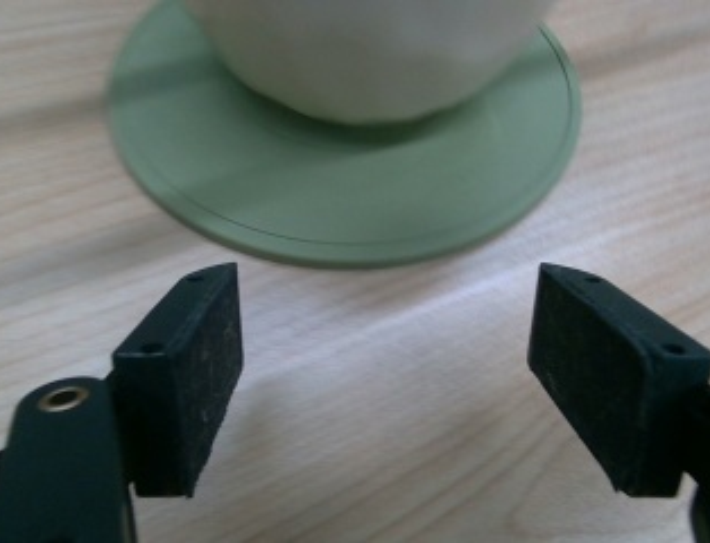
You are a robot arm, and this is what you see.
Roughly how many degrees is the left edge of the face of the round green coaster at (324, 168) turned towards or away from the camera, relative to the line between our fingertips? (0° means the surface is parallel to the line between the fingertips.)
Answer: 1° towards the camera
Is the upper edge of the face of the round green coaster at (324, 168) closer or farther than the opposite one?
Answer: farther
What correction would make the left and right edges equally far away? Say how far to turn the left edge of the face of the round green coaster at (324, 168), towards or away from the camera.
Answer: 0°
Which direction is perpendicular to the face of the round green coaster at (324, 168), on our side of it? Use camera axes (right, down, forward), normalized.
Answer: (0.05, -0.50, -0.86)
